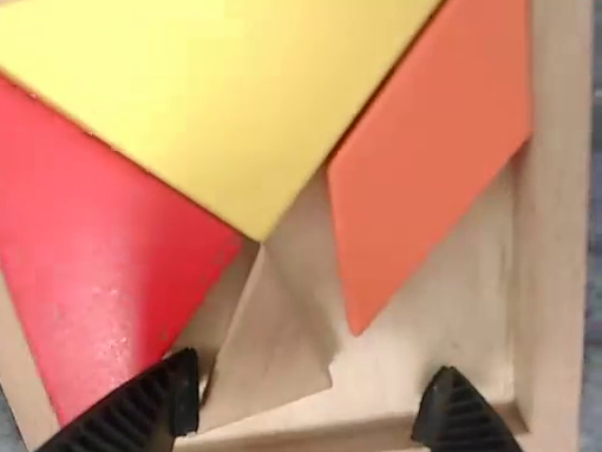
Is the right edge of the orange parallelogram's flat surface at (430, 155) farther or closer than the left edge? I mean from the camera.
farther
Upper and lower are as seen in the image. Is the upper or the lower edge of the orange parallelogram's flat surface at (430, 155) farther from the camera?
lower
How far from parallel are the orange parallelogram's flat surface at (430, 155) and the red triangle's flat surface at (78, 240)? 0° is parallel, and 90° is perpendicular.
4°
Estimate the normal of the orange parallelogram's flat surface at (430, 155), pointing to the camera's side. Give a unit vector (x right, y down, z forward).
(0.08, 0.26, -0.96)
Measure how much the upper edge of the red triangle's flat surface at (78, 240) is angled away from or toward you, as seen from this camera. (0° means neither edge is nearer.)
16° toward
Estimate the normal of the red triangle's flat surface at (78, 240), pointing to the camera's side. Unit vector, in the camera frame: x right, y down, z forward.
(0.02, 0.23, -0.97)
